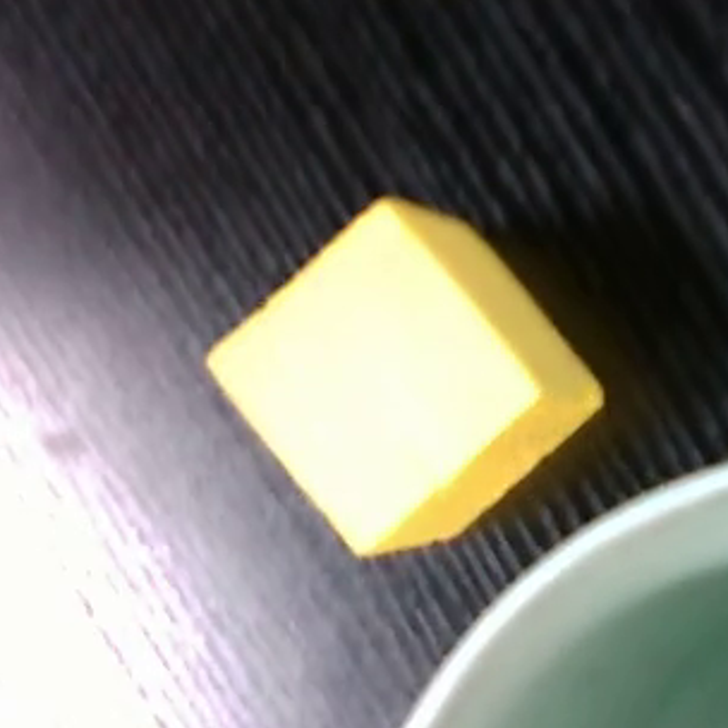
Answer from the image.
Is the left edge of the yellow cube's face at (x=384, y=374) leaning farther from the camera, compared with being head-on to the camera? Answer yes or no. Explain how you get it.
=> Normal (right, down, forward): (-0.35, -0.05, -0.94)
Result: Yes.
